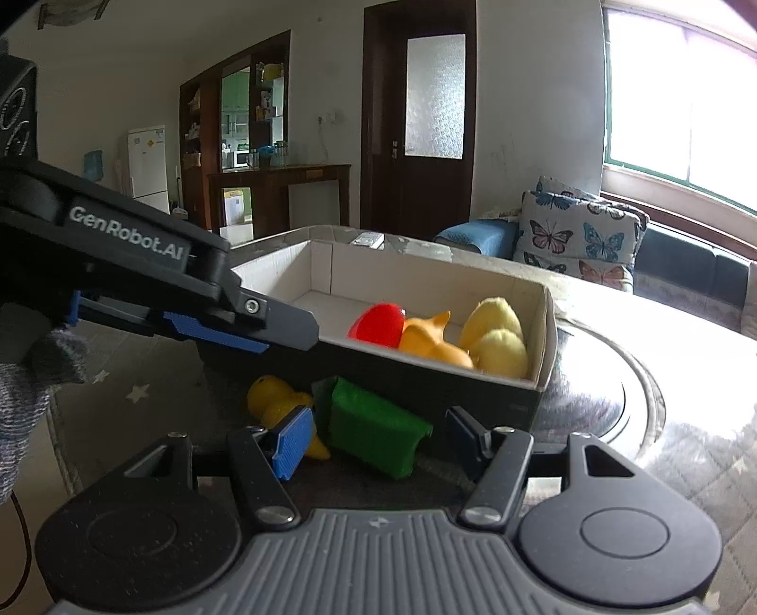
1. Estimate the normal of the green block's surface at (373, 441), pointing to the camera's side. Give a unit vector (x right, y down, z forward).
[-0.41, 0.26, -0.87]
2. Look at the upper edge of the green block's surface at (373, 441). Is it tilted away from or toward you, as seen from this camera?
Toward.
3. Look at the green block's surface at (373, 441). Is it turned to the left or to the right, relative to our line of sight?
Left.
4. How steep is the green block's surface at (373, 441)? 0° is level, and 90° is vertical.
83 degrees.
